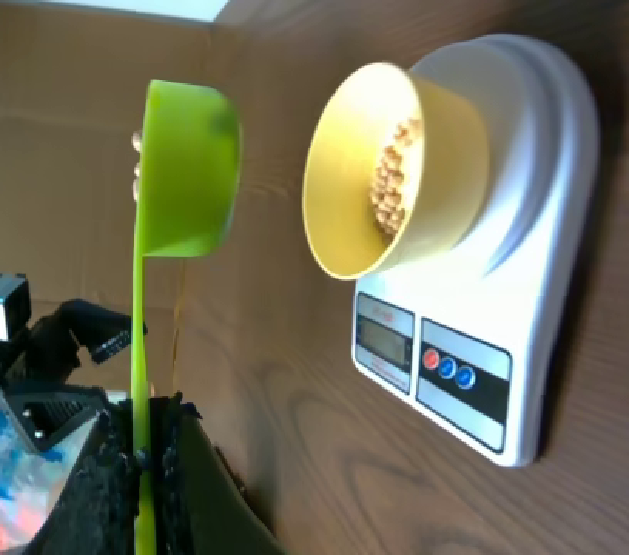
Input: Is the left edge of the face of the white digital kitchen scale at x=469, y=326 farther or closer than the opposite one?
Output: farther
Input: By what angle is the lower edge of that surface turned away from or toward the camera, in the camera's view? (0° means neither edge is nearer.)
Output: 5° away from the camera
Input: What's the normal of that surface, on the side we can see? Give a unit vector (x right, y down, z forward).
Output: x=-0.90, y=0.02, z=-0.44
